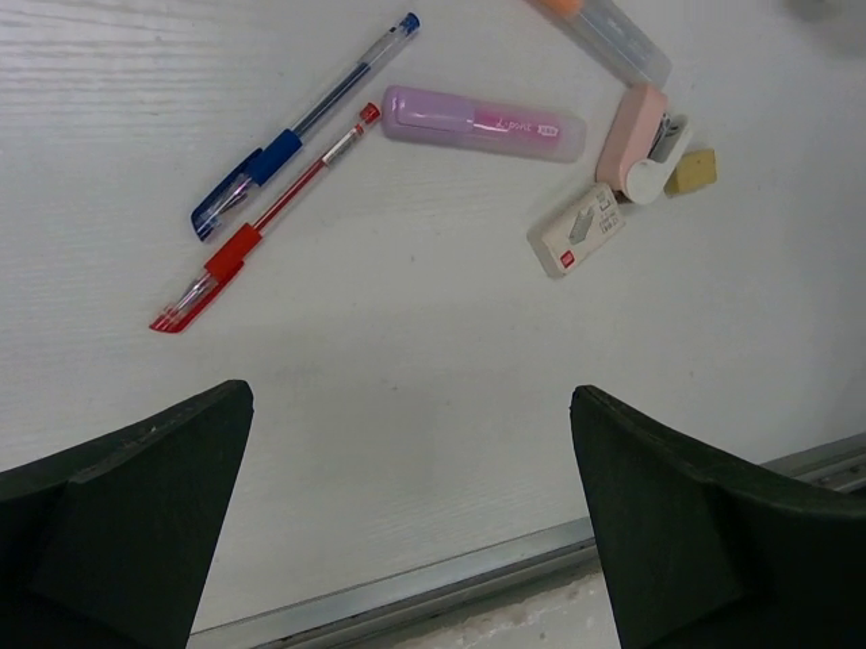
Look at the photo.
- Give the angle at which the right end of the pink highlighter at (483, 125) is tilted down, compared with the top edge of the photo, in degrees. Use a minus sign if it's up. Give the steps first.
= Ends: right (585, 141); left (382, 111)
Result: 8
